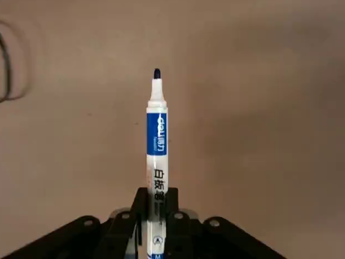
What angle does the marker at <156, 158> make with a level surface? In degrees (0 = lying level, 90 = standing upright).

18 degrees

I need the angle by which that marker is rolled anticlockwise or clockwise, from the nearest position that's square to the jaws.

0 degrees

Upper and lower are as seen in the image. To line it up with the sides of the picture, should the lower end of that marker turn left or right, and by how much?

0 degrees

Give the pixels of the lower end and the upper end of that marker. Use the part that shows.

<156, 258> and <157, 69>

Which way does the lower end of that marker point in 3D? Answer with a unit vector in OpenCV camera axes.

[0.00, 1.00, 0.01]

